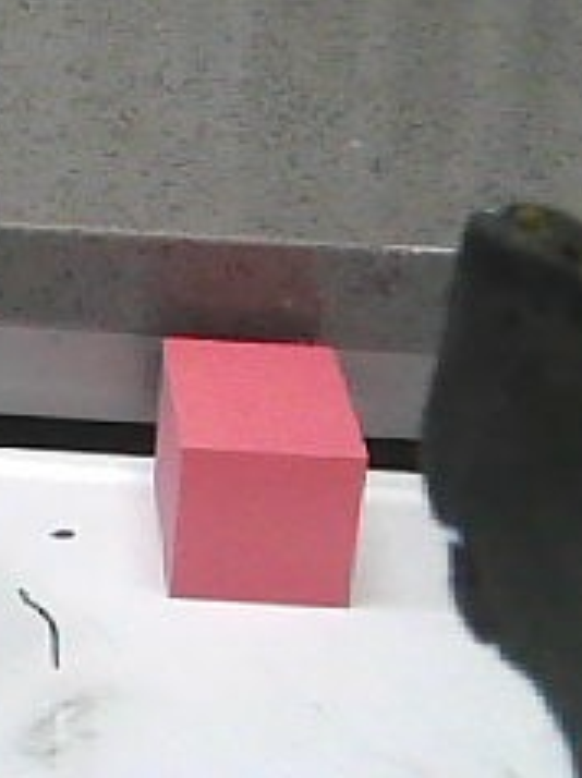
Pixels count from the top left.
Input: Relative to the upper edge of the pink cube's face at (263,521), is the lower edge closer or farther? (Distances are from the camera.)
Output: Farther.
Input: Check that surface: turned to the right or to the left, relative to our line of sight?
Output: Right.
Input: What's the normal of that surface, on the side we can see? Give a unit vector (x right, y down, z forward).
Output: (0.13, 0.59, -0.80)
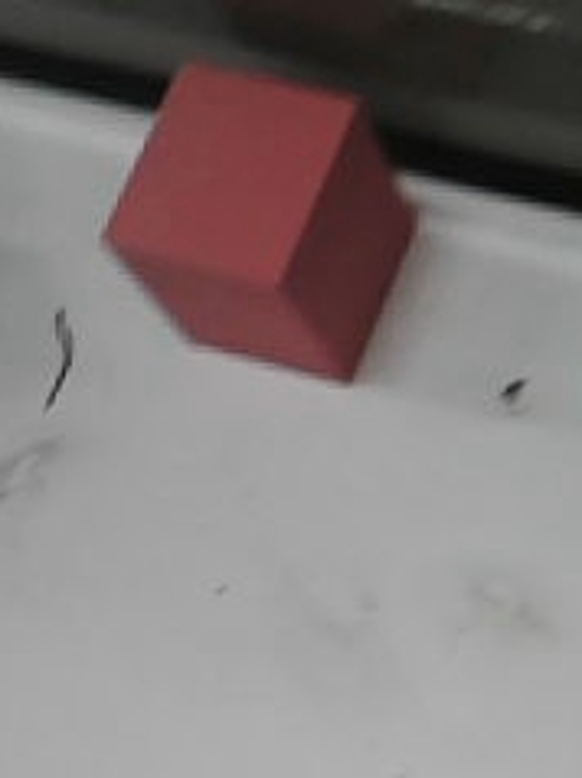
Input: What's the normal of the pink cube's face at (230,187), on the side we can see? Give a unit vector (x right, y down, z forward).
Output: (-0.34, -0.43, -0.84)
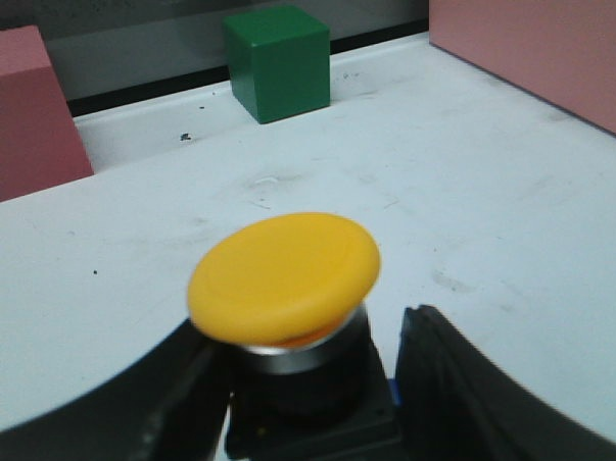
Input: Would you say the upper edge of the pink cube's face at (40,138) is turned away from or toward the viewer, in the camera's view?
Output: Toward.
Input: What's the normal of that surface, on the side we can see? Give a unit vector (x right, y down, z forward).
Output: (0.46, 0.57, -0.68)
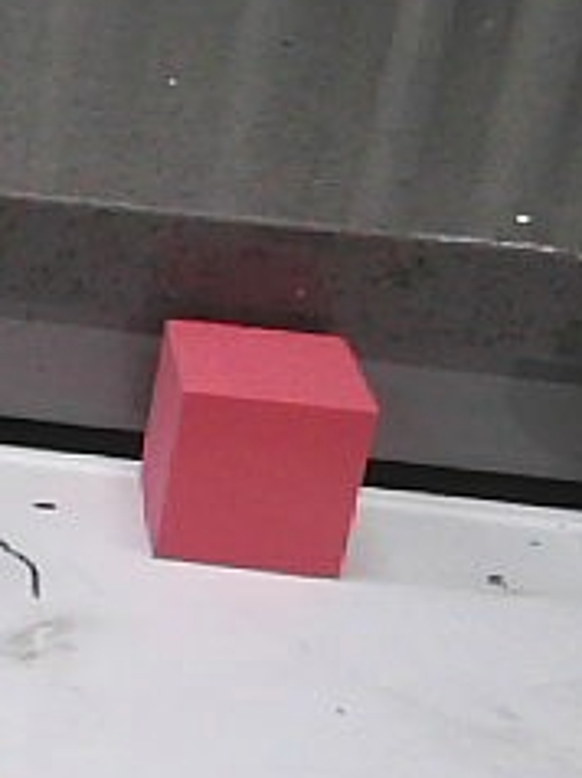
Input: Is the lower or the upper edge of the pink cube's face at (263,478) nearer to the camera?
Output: Upper.
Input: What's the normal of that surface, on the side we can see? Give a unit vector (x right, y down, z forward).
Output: (0.13, 0.42, -0.90)
